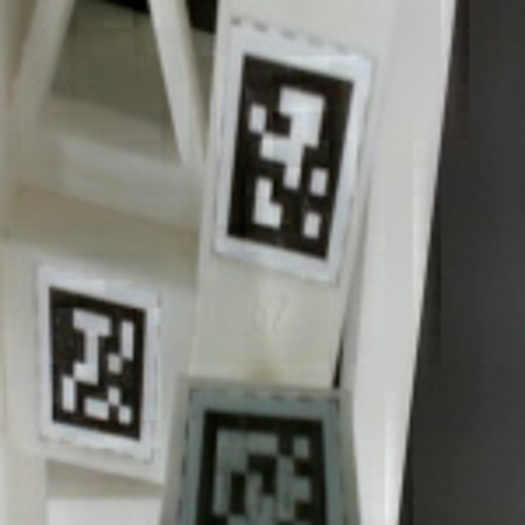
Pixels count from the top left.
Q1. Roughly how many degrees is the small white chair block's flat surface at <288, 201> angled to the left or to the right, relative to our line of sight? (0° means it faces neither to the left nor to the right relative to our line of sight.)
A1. to the right by 3°

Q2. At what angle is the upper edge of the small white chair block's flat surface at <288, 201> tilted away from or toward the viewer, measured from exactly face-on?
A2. toward the viewer by 24°

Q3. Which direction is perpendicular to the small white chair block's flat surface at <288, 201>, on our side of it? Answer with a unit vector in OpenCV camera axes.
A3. x=0.00, y=0.47, z=-0.89

